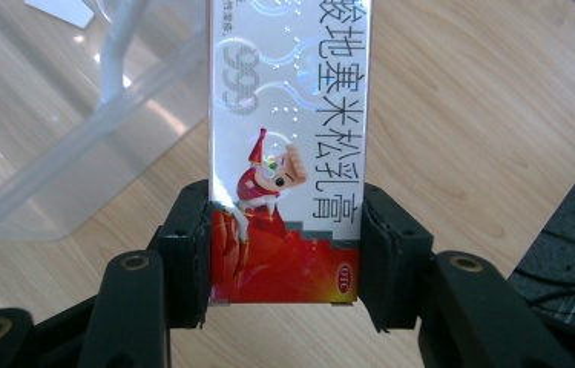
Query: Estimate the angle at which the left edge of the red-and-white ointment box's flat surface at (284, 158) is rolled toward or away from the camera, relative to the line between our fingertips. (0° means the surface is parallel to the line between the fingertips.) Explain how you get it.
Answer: Normal (right, down, forward): x=0.10, y=0.06, z=-0.99
Line between the fingertips: x=0.99, y=0.01, z=0.12
Result: away by 1°
